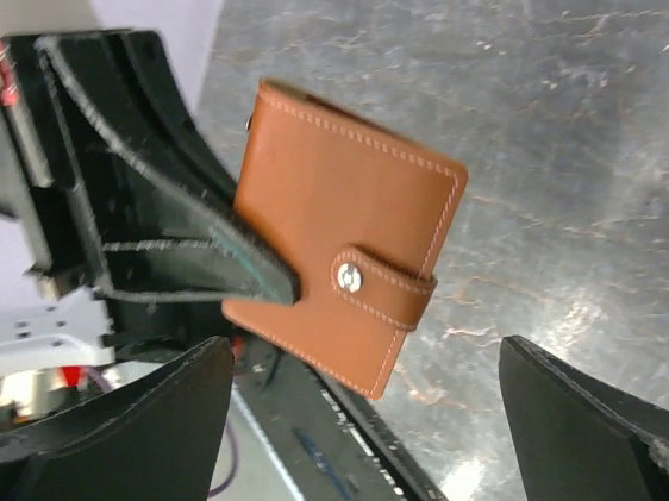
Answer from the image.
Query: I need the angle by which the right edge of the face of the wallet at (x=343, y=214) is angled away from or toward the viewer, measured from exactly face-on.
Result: 27 deg toward
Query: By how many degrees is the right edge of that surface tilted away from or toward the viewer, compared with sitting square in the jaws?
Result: 23 deg toward
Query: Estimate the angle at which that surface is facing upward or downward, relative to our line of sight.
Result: 20 deg down
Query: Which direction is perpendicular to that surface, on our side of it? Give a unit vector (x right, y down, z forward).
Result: (-0.45, 0.36, -0.82)
